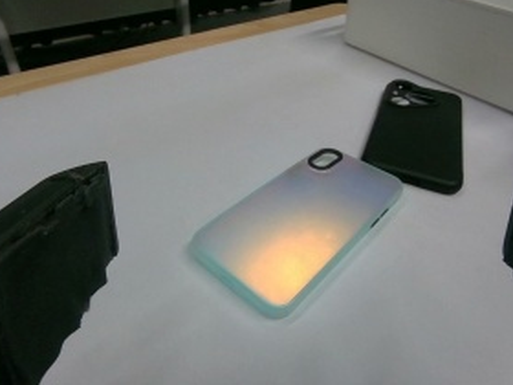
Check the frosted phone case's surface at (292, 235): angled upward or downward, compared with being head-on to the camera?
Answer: up
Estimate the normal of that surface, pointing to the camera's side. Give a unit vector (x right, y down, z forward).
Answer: x=-0.01, y=-0.74, z=-0.67
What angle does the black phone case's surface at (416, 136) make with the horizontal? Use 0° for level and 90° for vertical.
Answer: 1°
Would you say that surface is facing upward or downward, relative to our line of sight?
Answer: up
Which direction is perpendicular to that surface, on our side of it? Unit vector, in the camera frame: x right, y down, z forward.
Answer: x=0.03, y=-0.74, z=-0.67
